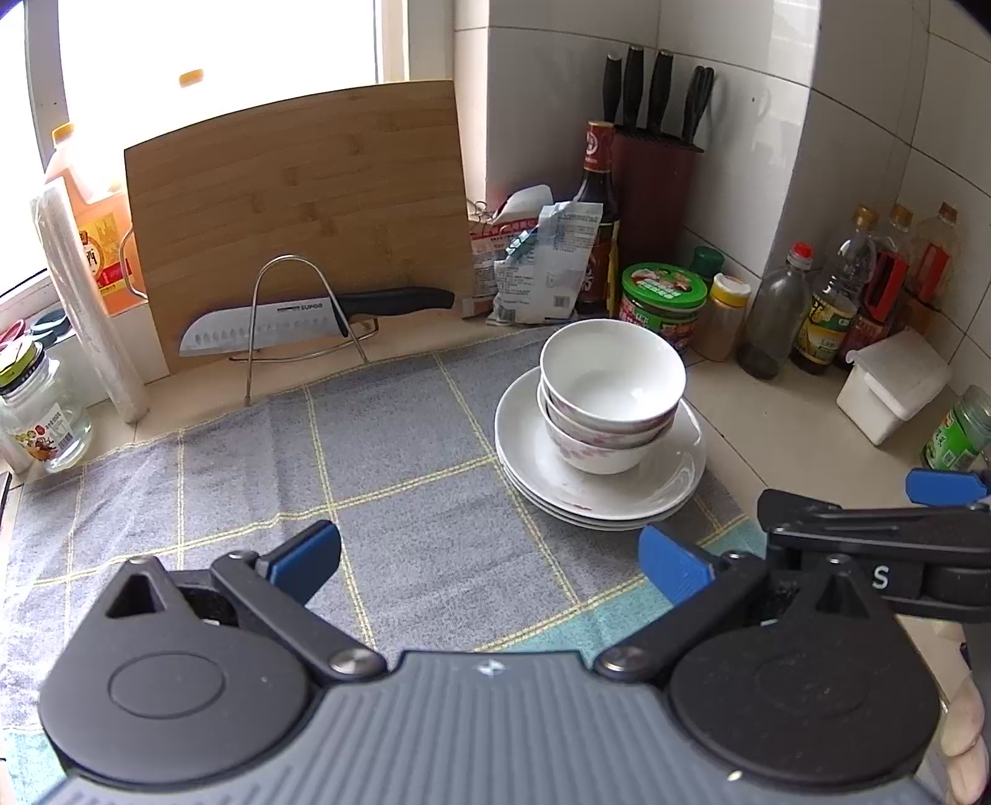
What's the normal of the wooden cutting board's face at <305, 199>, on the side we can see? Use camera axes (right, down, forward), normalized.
x=0.40, y=0.38, z=-0.83
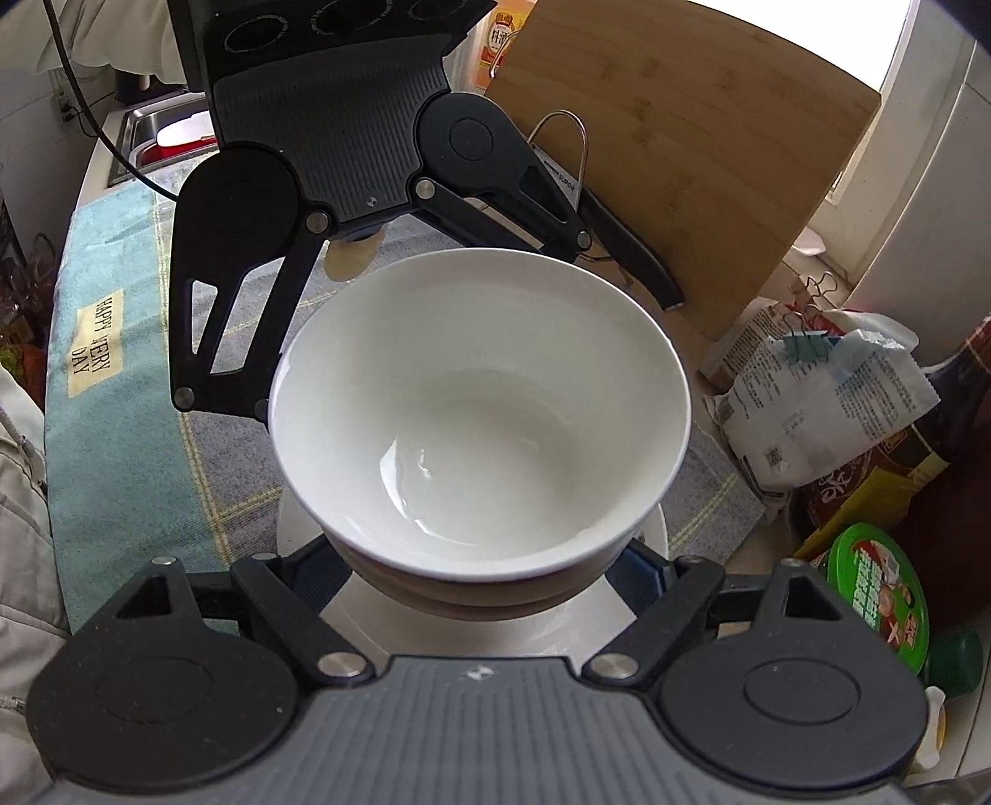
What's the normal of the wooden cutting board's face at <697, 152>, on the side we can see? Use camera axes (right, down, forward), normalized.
x=-0.69, y=0.13, z=-0.72
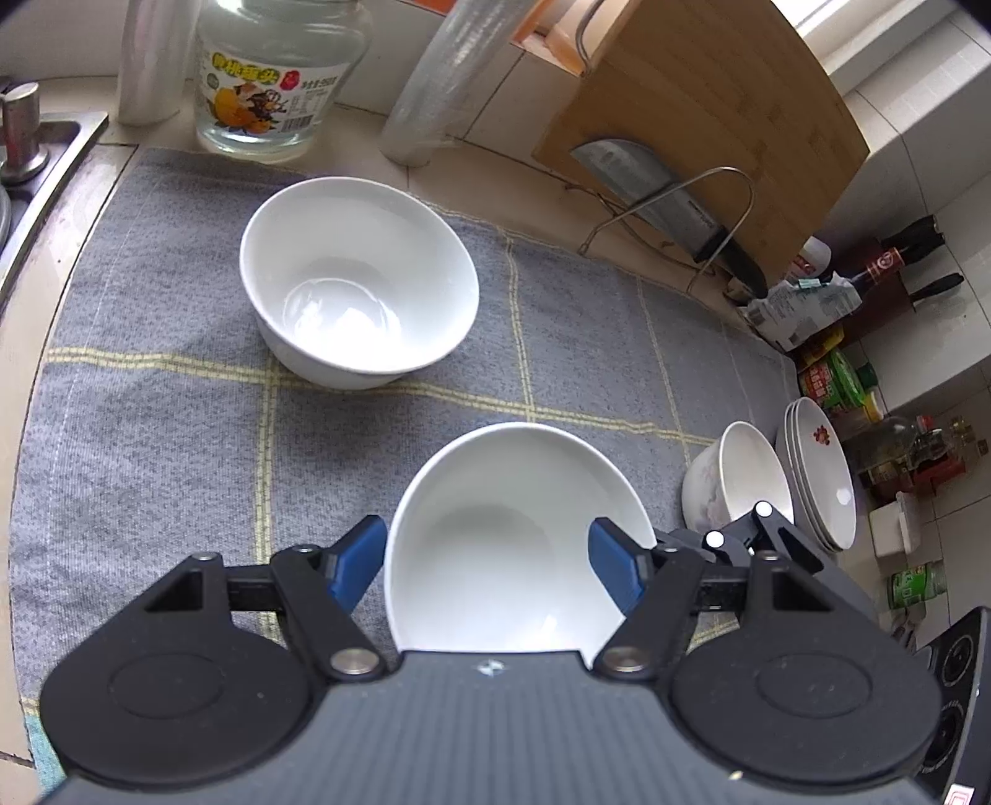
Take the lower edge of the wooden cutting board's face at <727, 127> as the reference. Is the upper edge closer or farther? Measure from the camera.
closer
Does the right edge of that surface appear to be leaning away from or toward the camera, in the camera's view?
away from the camera
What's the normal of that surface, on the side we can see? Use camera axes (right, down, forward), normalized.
x=0.28, y=0.73, z=-0.63
